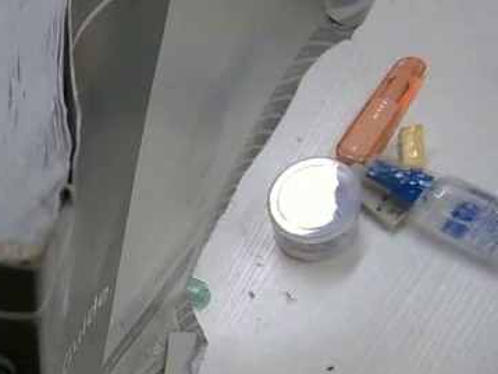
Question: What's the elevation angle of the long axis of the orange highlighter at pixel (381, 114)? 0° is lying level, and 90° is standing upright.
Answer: 2°

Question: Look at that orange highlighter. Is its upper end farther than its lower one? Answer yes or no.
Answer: yes

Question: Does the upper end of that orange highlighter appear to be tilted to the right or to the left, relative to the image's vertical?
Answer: right

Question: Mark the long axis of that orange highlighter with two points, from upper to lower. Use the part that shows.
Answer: (418, 58) and (348, 165)

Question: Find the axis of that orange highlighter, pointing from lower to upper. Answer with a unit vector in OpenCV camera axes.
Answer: (0.49, -0.81, 0.33)

